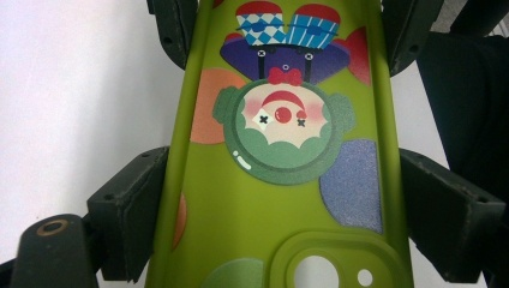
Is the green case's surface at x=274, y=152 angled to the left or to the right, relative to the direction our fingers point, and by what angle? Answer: To the left by 1 degree.
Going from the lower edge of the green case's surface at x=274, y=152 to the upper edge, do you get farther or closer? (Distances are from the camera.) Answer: Farther.
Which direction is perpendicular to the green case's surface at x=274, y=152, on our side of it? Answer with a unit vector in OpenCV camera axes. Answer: x=-0.02, y=-0.32, z=-0.95
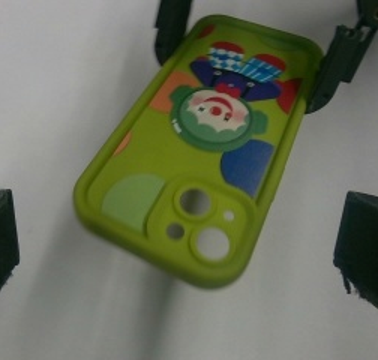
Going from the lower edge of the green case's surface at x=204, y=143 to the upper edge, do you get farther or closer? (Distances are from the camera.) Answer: Farther.
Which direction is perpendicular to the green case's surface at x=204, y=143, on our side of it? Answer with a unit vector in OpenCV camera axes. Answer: x=0.10, y=-0.51, z=-0.85
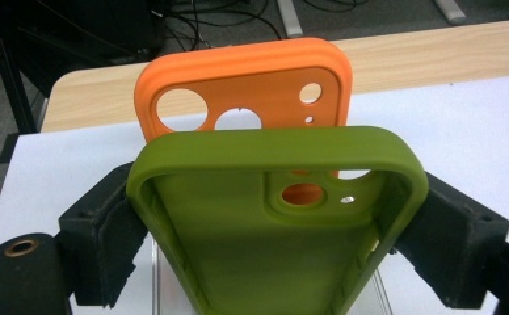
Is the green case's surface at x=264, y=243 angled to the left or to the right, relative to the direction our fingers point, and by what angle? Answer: To the left by 1 degree.
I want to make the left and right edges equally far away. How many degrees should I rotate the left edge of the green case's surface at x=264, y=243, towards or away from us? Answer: Turn it away from us by 4 degrees.
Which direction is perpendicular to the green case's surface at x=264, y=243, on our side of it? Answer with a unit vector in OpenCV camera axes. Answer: x=0.02, y=0.64, z=-0.77
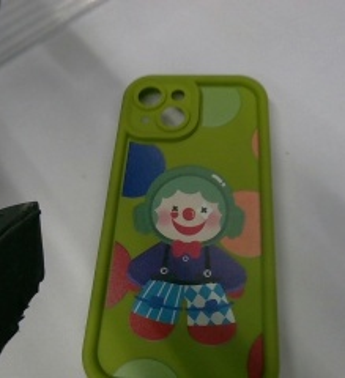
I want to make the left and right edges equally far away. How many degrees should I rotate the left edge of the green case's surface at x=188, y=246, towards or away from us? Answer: Turn it towards us by 3 degrees.
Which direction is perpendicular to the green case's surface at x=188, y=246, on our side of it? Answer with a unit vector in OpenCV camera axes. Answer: x=-0.09, y=-0.39, z=-0.92
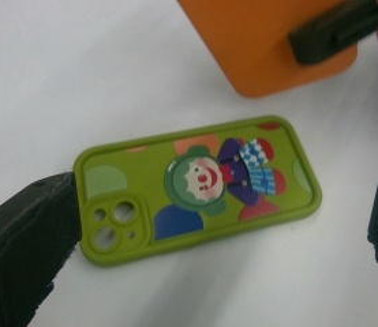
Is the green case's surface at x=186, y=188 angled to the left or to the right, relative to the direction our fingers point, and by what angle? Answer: To the right by 6 degrees.
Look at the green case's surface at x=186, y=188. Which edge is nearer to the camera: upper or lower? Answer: The lower edge.
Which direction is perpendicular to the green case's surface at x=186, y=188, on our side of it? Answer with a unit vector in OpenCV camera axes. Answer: x=0.05, y=-0.43, z=-0.90
